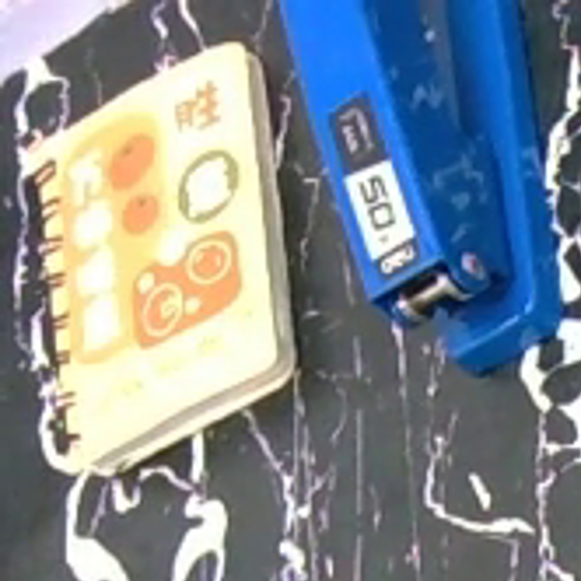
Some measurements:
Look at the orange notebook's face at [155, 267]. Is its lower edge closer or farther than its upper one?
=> closer
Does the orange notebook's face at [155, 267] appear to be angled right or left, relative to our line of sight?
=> left
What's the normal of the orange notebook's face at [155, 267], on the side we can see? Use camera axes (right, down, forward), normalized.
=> [-0.73, -0.39, -0.56]
